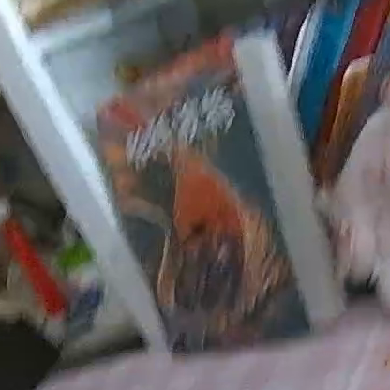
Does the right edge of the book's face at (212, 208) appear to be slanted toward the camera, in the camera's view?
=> Yes.
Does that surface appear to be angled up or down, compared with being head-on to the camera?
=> Down.
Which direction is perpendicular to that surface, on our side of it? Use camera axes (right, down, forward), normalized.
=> x=-0.70, y=0.23, z=-0.68
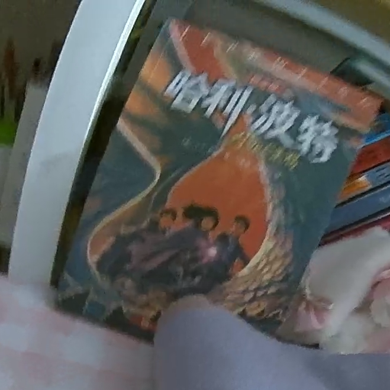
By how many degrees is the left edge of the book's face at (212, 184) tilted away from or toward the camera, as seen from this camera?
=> Away from the camera by 5°.
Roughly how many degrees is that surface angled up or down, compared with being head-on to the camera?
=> Up by 6°.
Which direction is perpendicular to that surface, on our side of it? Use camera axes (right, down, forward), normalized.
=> x=-0.13, y=-0.09, z=-0.99
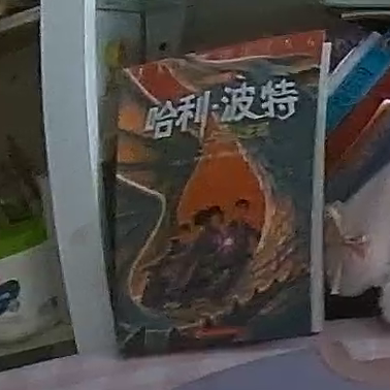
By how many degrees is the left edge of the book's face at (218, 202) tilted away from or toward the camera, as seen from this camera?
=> Away from the camera by 25°.
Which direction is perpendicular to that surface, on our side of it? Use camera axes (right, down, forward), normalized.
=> x=-0.45, y=-0.07, z=-0.89
